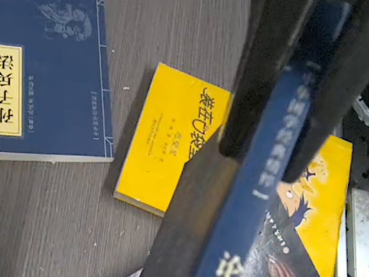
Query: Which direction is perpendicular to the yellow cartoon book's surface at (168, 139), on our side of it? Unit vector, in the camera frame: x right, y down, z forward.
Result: x=0.36, y=-0.48, z=-0.80
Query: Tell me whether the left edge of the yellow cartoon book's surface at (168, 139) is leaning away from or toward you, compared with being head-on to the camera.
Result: toward me
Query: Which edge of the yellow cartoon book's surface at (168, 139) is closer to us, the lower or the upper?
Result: the lower edge
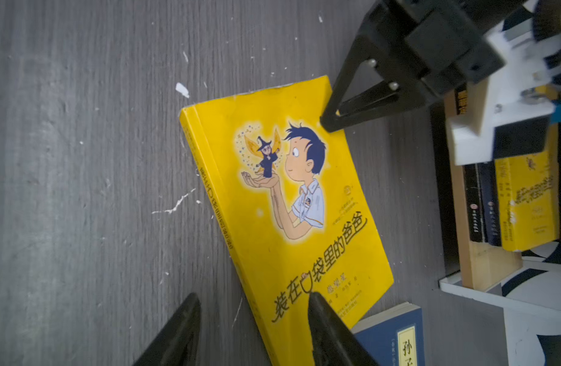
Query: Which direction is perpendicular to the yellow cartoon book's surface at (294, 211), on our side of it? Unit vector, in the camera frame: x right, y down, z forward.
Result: x=0.54, y=-0.11, z=-0.83
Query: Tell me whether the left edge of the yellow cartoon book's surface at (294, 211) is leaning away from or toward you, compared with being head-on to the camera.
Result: toward me
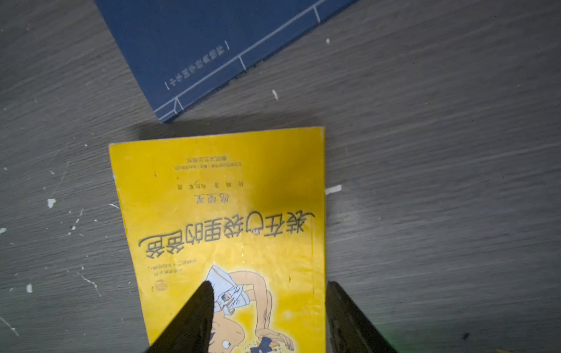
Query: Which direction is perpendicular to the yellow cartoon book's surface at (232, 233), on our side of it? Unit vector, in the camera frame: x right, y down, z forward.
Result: x=-0.08, y=0.23, z=-0.97
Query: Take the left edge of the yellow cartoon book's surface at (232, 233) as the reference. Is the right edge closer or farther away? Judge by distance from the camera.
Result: closer
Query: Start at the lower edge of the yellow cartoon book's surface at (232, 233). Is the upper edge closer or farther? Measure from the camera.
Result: closer
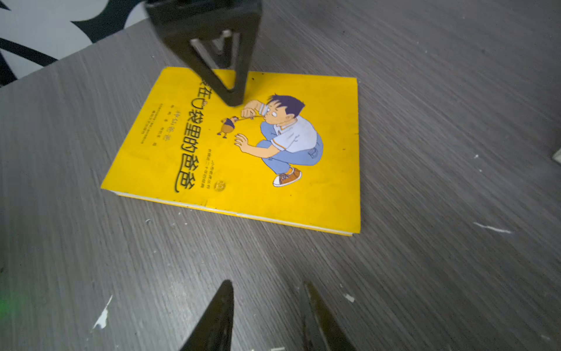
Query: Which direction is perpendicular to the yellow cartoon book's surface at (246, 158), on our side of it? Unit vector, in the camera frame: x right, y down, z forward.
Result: x=-0.02, y=-0.42, z=-0.91
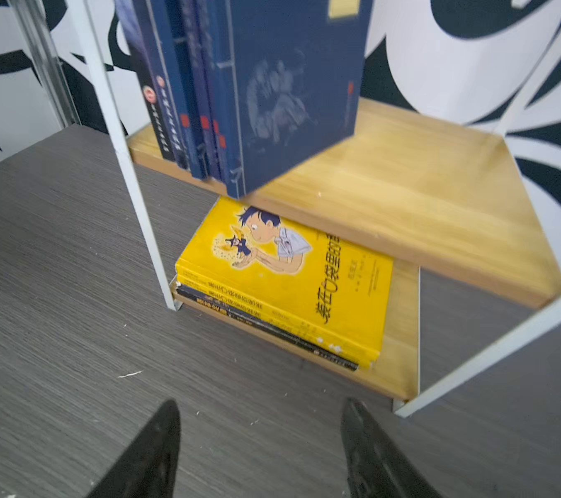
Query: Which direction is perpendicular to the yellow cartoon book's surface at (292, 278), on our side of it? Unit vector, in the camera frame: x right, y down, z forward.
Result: x=0.12, y=-0.60, z=-0.79
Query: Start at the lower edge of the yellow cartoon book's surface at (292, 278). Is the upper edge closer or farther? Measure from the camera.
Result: farther
